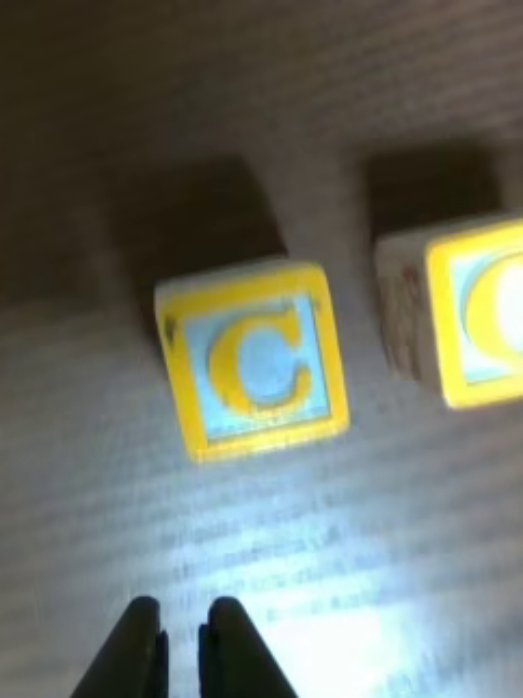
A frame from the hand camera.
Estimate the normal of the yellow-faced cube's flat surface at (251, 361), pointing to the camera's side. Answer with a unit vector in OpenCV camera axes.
[0.14, 0.17, -0.98]

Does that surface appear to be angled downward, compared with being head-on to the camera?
Yes.

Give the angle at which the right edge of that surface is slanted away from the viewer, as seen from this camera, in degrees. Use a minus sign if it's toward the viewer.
8

